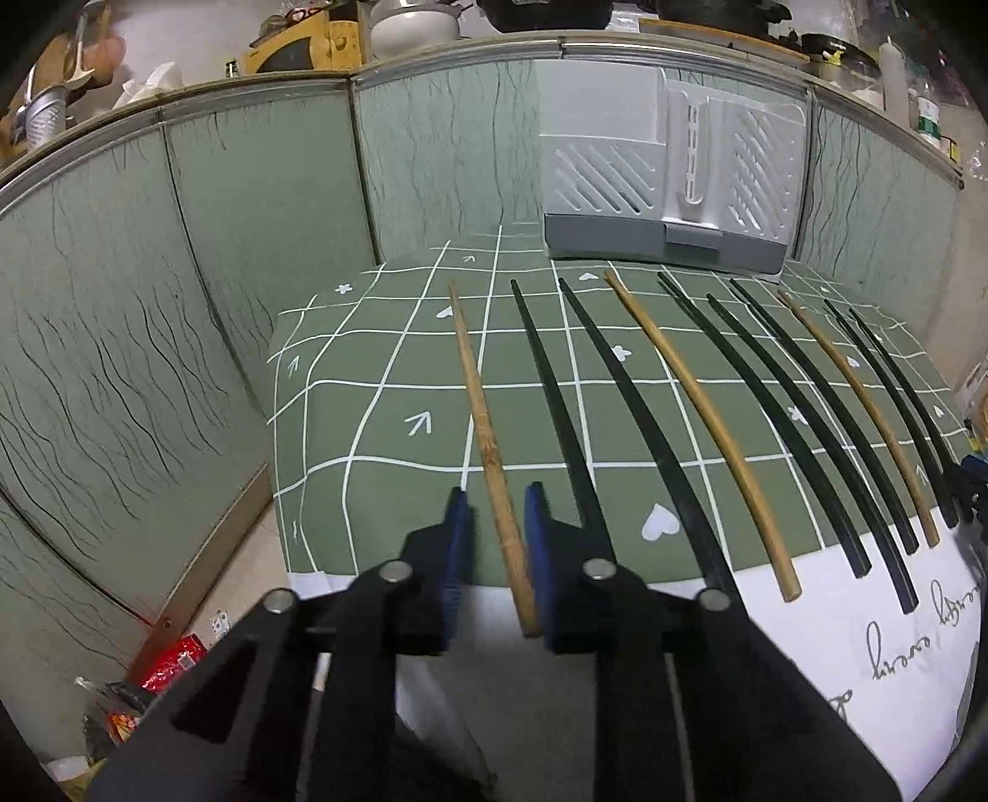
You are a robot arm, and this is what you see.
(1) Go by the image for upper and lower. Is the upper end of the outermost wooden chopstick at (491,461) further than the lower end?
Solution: yes
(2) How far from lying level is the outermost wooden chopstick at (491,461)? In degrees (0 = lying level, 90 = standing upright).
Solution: 1°
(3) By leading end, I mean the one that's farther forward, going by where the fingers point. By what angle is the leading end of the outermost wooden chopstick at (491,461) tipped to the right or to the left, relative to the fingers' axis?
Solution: 11° left
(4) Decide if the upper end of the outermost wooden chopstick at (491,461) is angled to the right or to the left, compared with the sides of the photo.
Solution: left
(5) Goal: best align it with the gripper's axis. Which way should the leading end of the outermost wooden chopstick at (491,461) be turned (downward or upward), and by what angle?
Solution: turn it 26° down
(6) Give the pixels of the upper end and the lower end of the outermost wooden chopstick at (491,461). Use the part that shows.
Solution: (451,284) and (533,637)
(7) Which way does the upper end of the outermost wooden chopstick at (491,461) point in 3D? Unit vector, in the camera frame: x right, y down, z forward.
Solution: [-0.18, -0.64, 0.75]
